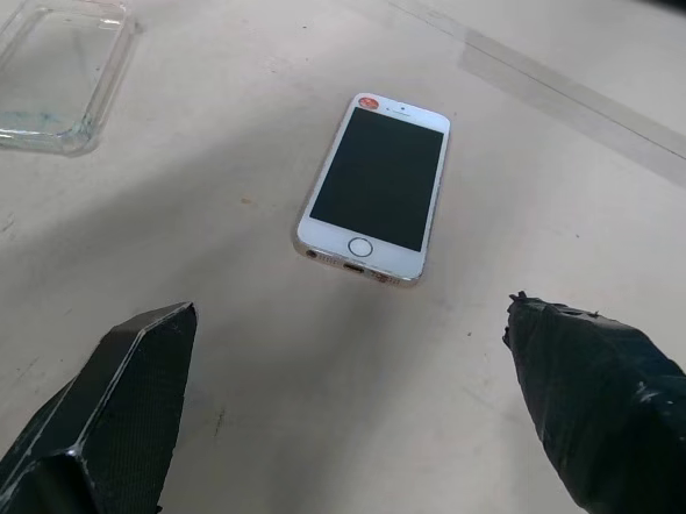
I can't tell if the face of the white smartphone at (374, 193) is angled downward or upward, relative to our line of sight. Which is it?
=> up
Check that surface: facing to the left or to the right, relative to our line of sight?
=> right
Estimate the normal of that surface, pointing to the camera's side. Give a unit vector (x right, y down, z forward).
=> x=0.19, y=-0.59, z=-0.78
